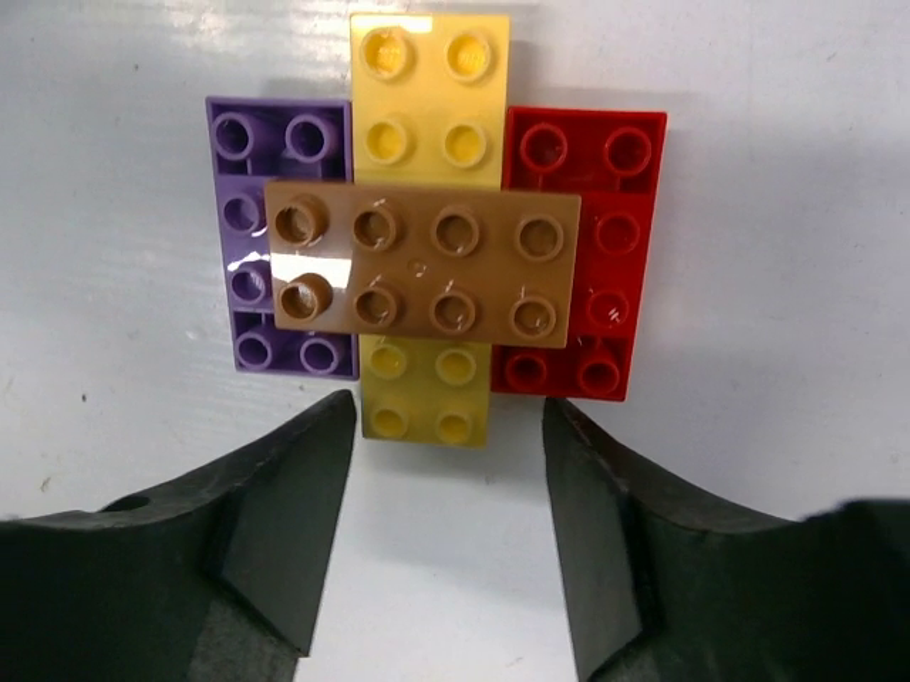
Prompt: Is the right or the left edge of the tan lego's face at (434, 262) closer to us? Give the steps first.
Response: Normal (right, down, forward): x=-0.13, y=0.34, z=-0.93
Result: right

